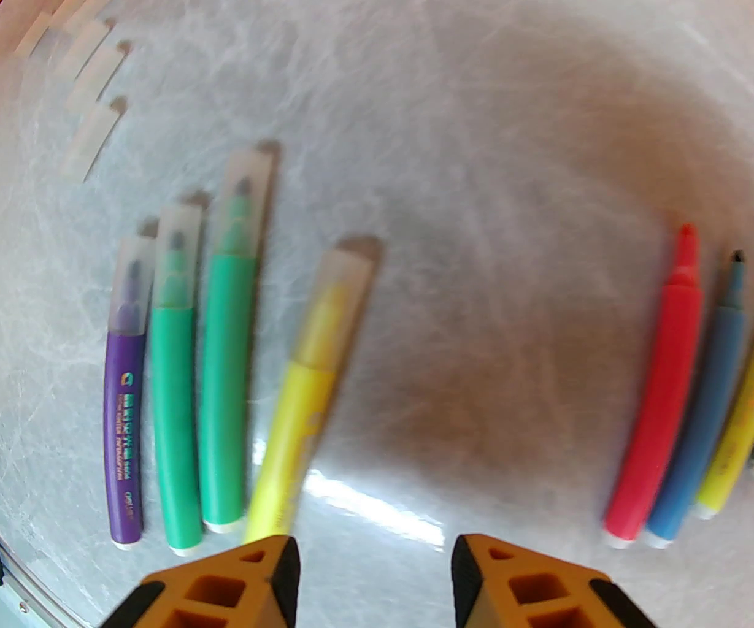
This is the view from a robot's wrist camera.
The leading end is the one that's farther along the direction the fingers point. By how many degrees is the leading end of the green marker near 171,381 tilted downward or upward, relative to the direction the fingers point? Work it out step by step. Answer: Ends: upper 183,205; lower 186,555
Axis, lower to upper (right, down, forward): [0.04, -1.00, 0.03]
Fingers: [-0.03, -0.41, 0.91]
Result: 64 degrees upward.
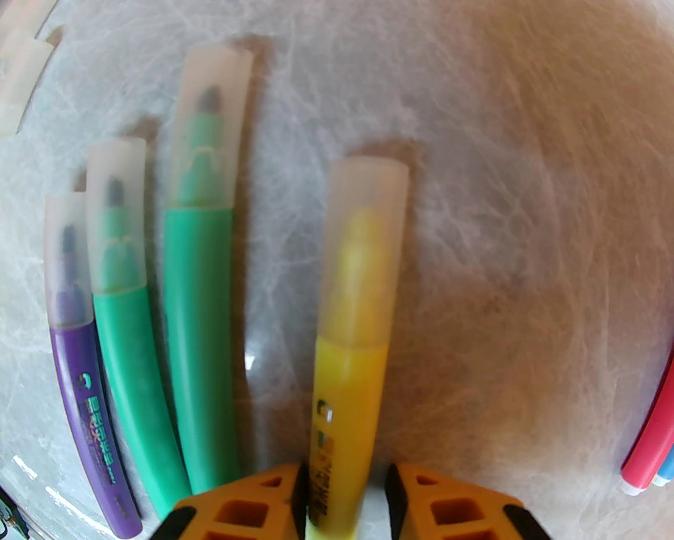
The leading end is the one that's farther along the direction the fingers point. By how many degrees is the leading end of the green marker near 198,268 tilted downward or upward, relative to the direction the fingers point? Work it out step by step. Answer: Ends: upper 223,46; lower 216,492
Axis, lower to upper (right, down, forward): [0.05, -0.99, -0.09]
Fingers: [0.01, -0.41, 0.91]
Result: 71 degrees upward.
